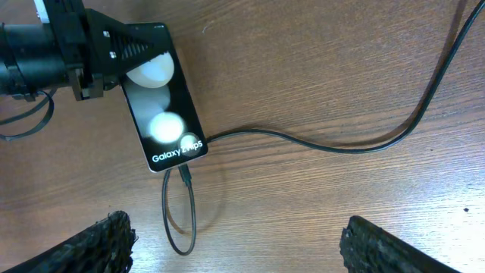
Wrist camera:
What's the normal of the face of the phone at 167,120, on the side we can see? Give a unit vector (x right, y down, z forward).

(0.29, -0.05, -0.96)

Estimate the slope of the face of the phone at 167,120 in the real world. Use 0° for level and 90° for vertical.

37°

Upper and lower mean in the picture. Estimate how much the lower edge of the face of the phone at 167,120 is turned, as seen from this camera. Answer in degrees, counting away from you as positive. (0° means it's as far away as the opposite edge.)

-6

